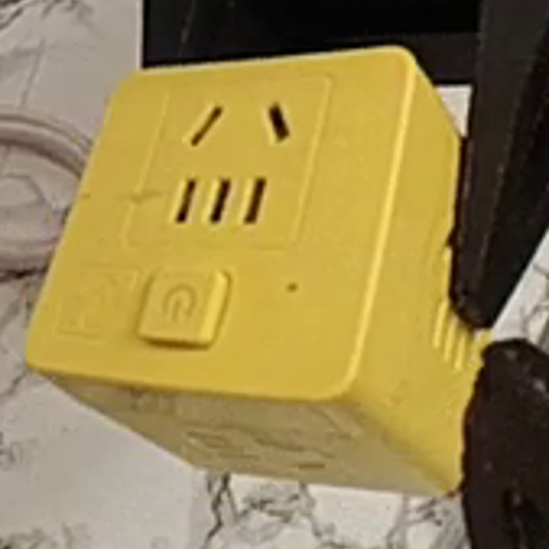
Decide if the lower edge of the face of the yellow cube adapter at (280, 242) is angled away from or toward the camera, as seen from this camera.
toward the camera
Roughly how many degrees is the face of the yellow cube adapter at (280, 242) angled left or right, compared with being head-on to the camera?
left by 27 degrees
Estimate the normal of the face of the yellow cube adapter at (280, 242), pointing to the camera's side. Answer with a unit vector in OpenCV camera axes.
(-0.41, -0.39, -0.82)
